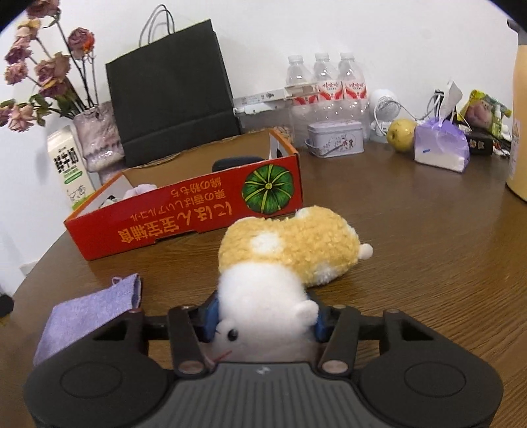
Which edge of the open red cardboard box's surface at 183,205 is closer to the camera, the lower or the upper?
upper

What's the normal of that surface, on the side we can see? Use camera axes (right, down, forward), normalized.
(0.11, 0.49, -0.87)

